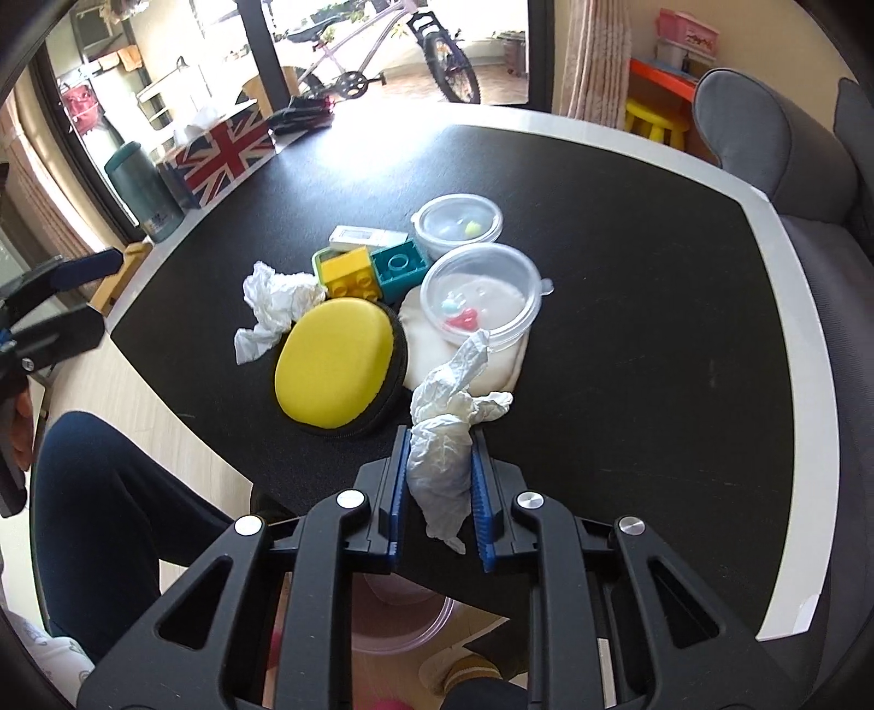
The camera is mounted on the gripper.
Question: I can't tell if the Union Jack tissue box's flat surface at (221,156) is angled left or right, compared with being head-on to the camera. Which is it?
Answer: Right.

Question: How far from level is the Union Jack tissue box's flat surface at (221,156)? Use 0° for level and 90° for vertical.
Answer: 90 deg.

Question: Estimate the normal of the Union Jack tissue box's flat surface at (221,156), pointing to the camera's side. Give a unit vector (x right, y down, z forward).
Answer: x=0.88, y=0.36, z=-0.32

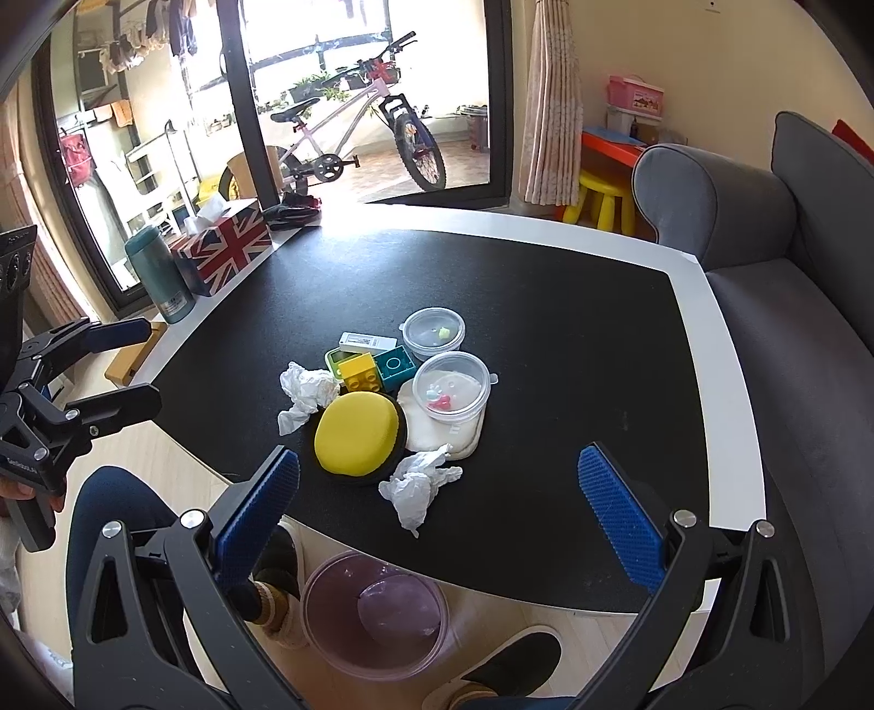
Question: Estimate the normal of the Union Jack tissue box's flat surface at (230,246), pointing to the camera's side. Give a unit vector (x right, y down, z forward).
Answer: x=0.92, y=0.25, z=-0.31

